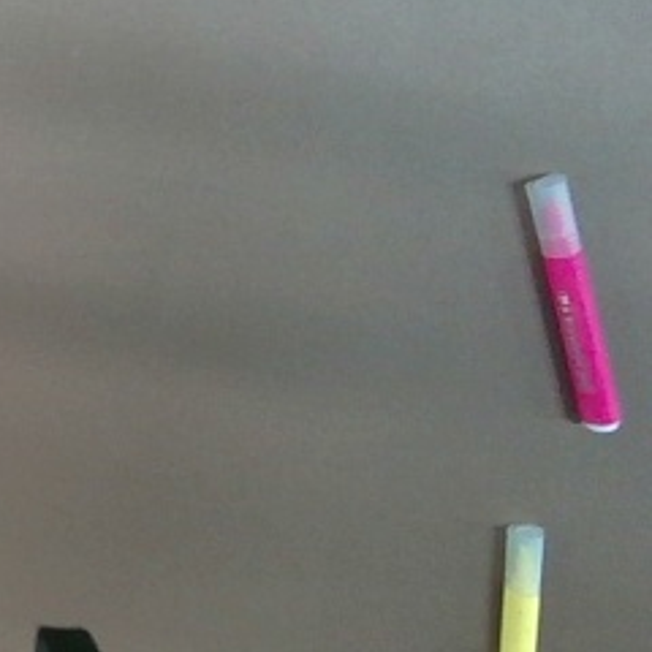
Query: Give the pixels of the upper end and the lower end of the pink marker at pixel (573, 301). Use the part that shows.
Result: (542, 176) and (604, 431)
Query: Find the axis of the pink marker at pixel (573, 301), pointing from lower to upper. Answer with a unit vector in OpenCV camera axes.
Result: [-0.24, -0.86, -0.45]
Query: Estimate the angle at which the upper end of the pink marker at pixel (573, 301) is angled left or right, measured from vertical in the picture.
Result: 14 degrees left.
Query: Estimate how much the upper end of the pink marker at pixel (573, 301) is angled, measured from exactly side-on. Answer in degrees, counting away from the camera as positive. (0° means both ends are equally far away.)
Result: -28
